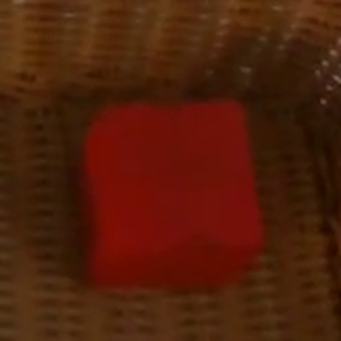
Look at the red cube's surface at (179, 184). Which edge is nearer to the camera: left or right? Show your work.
Normal (right, down, forward): (0.20, -0.33, -0.92)
Result: Left.
